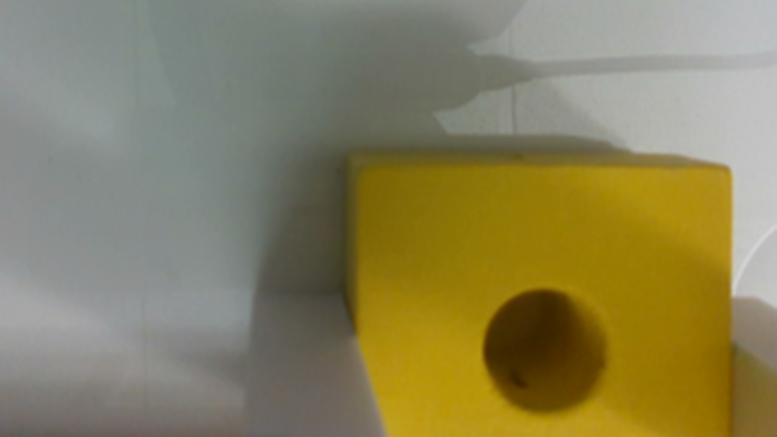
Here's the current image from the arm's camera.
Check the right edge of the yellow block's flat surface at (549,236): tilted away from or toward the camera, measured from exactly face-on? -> Away.
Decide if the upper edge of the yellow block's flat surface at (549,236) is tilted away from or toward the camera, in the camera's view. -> Toward.
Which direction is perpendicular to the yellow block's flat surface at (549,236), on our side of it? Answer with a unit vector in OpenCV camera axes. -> (0.08, 0.14, -0.99)
